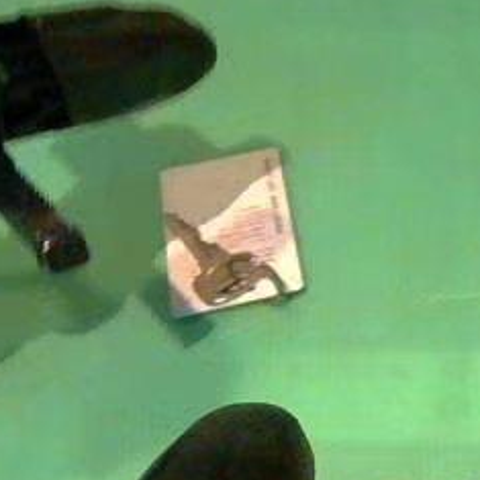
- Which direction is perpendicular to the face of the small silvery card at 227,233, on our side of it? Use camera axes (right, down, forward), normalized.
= (-0.25, -0.64, -0.73)
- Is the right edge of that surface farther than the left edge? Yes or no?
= No.
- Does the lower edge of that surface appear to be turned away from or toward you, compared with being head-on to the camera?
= Toward.
